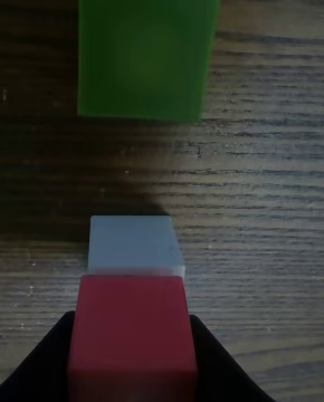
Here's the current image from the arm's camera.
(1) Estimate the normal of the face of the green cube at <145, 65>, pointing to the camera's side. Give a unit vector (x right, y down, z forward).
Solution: [0.02, 0.56, -0.83]
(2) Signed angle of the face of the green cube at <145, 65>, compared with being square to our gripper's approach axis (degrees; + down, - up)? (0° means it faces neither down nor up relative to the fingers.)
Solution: 7
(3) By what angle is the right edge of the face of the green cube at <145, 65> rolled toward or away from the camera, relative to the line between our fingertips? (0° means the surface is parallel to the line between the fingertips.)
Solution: 0°
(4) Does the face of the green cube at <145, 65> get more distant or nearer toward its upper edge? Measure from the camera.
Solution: Nearer
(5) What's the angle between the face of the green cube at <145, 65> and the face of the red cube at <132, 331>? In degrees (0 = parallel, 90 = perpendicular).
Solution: 88°
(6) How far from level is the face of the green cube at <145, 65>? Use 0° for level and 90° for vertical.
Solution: 9°
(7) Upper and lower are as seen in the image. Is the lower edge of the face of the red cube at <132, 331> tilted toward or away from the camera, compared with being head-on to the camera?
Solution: Toward the camera
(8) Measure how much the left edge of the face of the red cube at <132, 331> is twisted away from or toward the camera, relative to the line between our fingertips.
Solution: 2° toward the camera
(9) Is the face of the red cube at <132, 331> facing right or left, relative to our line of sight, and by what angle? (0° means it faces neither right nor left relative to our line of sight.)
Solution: 2° right
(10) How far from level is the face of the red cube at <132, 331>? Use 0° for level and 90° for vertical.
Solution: 86°
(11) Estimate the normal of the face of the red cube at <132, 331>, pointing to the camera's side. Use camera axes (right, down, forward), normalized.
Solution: [0.07, -0.84, -0.53]
